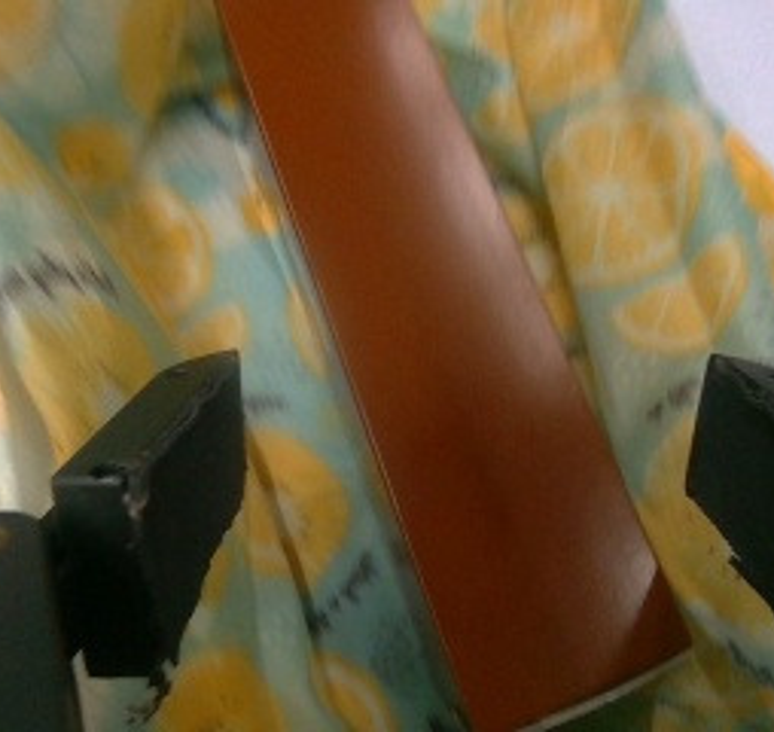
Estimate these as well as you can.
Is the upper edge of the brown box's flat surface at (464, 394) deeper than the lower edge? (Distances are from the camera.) Yes.
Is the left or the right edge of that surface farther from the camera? Right.
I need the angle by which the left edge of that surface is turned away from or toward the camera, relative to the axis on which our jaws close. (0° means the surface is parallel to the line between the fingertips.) Toward by 6°.
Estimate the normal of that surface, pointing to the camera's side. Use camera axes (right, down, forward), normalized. x=0.10, y=-0.29, z=-0.95
